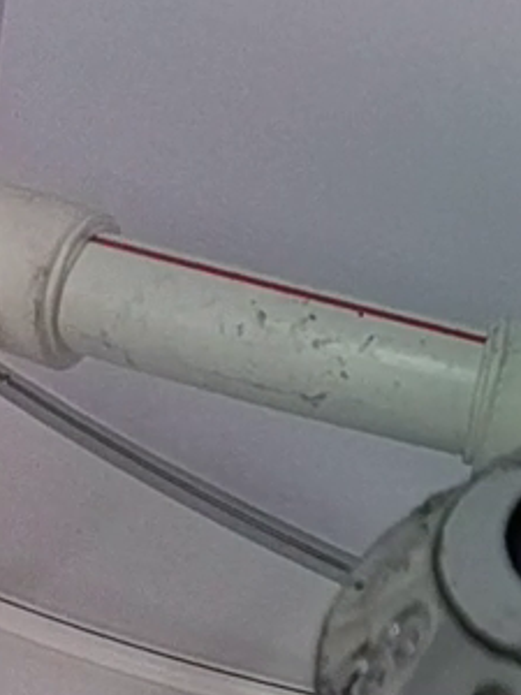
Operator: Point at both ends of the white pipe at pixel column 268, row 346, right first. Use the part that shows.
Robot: column 474, row 403 and column 64, row 284
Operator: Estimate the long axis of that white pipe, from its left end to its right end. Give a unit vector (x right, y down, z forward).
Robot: x=0.93, y=0.26, z=-0.24
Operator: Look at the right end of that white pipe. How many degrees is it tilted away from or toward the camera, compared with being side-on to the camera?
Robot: toward the camera by 14 degrees
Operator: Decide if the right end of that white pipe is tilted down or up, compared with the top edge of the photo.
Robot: down
